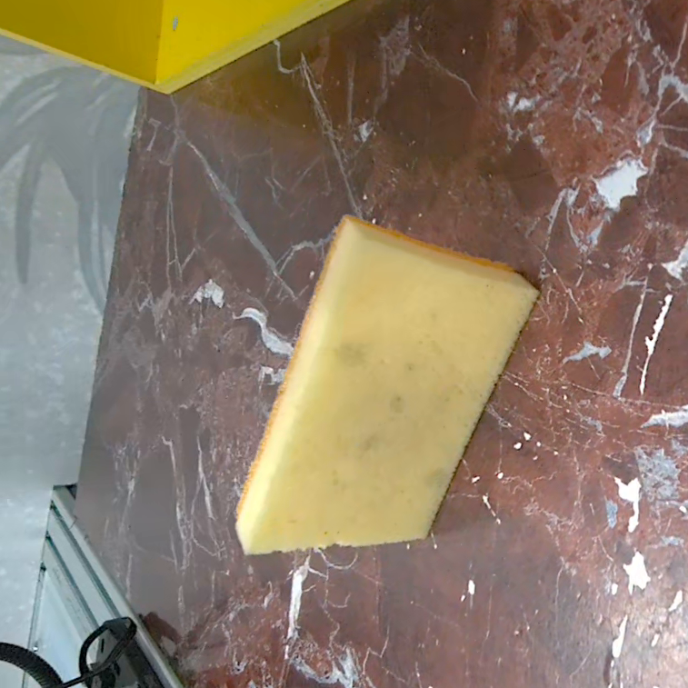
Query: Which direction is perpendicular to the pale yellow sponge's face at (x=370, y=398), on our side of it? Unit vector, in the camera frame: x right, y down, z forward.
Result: x=0.21, y=0.49, z=-0.85
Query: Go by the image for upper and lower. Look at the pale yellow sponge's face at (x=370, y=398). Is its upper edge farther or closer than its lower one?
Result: Closer
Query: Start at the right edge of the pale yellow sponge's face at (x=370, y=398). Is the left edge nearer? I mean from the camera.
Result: Yes
